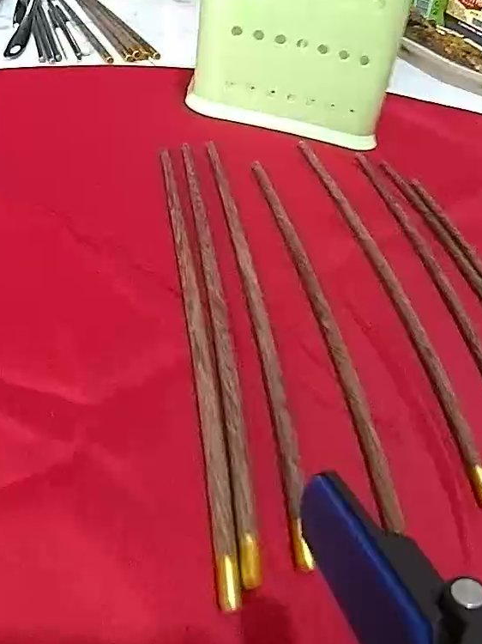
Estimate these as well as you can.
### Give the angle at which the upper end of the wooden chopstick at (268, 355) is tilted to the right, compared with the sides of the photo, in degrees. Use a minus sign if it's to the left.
-13

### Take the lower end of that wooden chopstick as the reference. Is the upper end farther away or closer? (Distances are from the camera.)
farther away

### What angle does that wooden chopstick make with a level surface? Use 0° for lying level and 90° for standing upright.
1 degree

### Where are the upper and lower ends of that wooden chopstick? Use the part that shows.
(210, 143) and (305, 572)

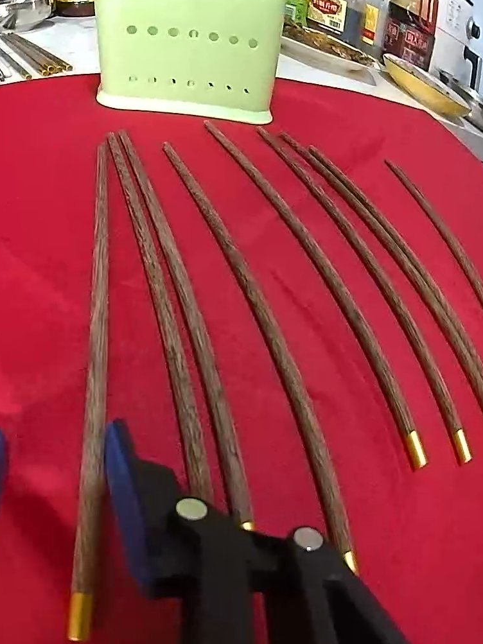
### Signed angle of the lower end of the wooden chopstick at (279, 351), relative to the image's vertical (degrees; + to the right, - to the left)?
23

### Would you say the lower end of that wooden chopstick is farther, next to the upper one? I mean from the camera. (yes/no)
no

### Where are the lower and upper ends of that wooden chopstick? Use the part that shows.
(347, 574) and (164, 144)

